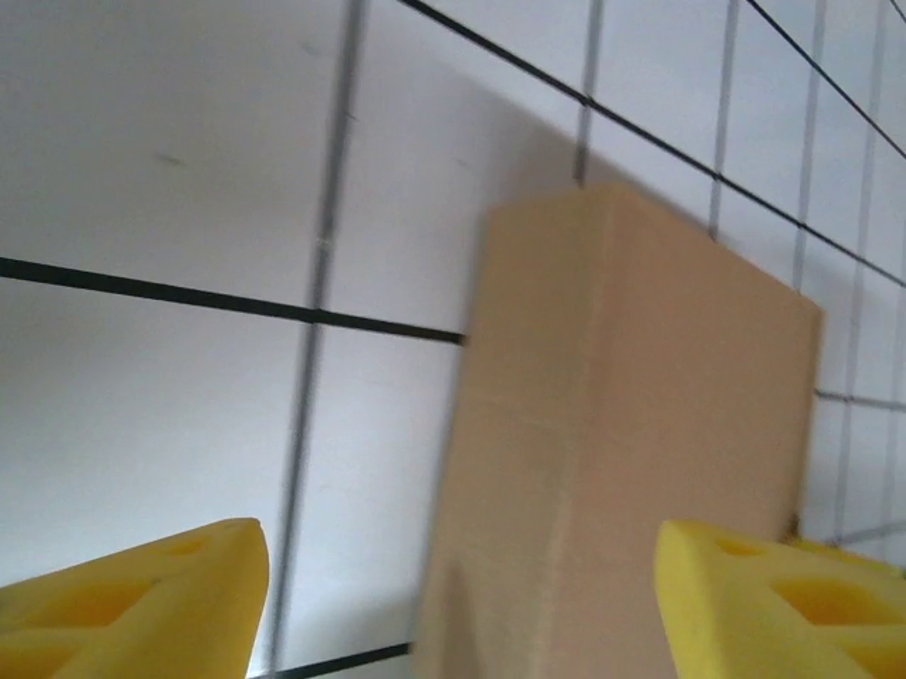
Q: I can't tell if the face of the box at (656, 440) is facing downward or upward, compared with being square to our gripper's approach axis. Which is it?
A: Up
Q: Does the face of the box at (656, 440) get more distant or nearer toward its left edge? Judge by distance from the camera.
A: Nearer
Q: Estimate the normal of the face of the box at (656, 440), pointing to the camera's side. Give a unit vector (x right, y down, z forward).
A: x=0.60, y=0.05, z=-0.80
